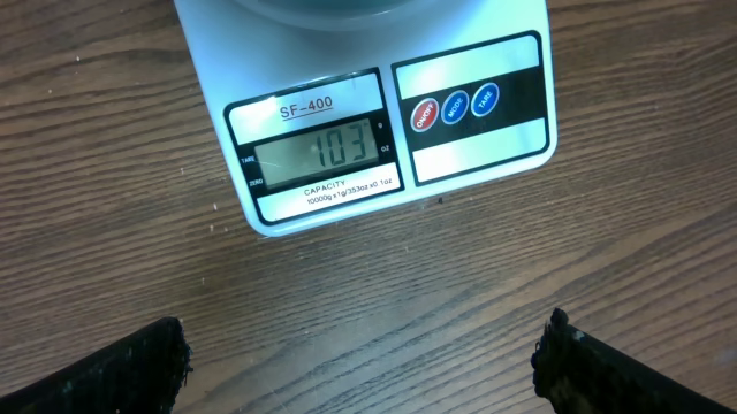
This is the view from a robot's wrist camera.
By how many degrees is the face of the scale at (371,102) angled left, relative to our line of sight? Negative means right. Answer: -7
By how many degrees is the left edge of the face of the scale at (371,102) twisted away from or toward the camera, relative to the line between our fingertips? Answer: Toward by 7°
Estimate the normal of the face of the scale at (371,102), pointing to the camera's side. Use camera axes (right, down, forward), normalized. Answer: x=0.12, y=0.27, z=-0.95
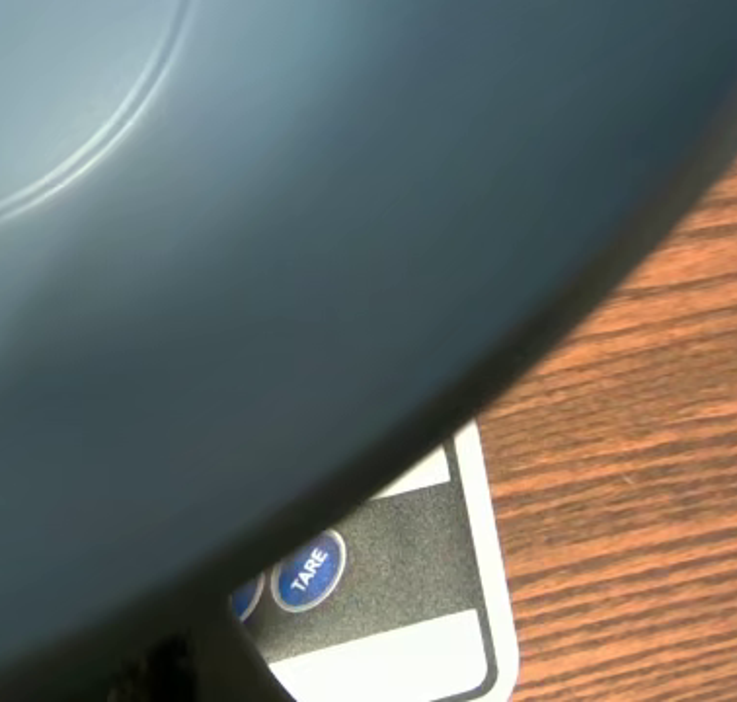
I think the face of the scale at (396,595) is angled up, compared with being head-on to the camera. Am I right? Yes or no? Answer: No
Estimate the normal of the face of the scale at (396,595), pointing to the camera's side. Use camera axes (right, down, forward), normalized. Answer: x=0.35, y=0.07, z=-0.93
